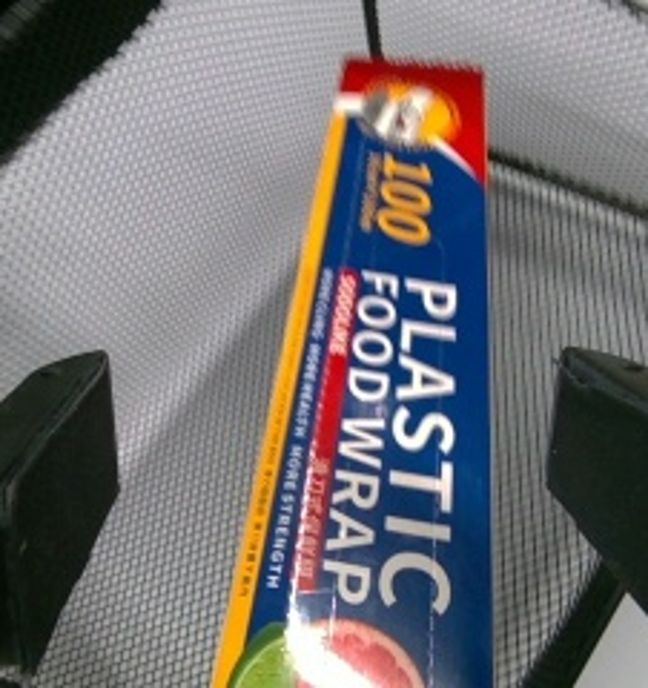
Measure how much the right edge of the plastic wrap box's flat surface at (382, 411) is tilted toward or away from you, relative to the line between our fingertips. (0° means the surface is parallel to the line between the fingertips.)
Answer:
Toward me by 1 degree
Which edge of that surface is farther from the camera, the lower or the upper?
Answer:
The upper edge
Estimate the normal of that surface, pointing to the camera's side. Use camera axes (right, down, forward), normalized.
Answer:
[0.05, -0.57, -0.82]
